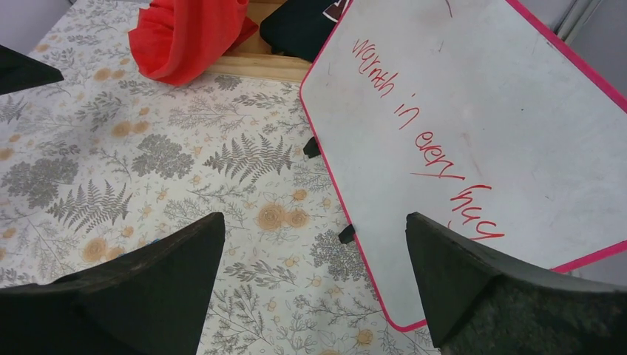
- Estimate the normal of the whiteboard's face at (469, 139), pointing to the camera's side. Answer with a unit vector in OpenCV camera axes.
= x=-0.83, y=-0.04, z=-0.55
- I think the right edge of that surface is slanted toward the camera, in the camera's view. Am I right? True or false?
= True.
